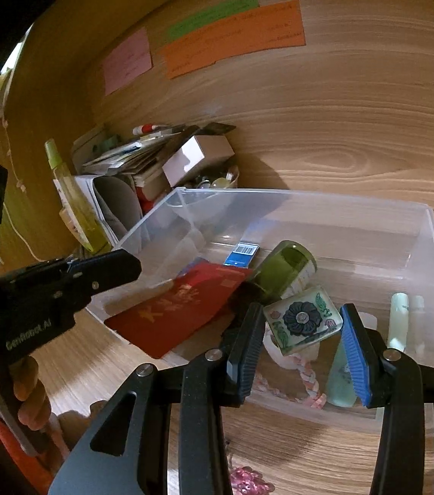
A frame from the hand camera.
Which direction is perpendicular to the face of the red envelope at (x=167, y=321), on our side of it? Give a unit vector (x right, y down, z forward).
x=-0.02, y=-0.97, z=-0.25
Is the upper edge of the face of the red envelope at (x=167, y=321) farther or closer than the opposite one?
farther
